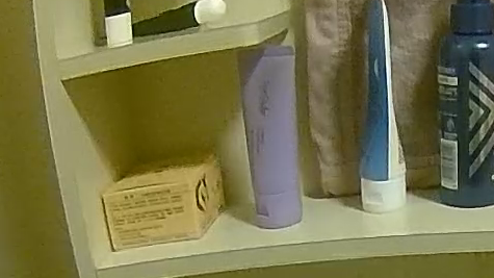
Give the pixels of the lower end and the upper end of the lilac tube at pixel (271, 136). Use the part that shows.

(280, 228) and (265, 43)

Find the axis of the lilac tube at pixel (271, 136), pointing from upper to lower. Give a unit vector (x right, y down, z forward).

x=0.13, y=0.98, z=0.15

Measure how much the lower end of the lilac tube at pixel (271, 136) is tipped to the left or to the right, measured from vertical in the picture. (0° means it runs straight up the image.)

4° to the right

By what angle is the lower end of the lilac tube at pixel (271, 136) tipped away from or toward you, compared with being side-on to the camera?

9° away from me

